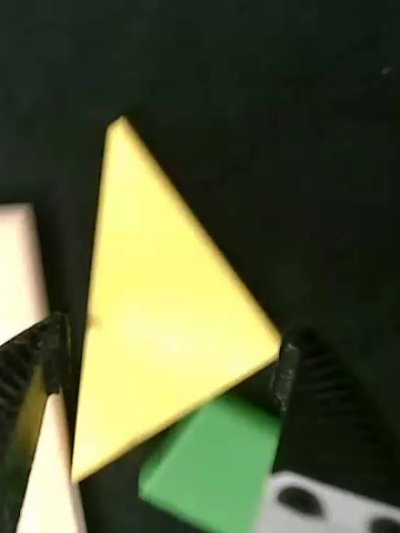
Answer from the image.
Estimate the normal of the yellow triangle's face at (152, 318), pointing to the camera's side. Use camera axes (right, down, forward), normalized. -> [0.09, 0.38, -0.92]
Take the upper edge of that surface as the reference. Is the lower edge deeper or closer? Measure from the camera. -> Deeper
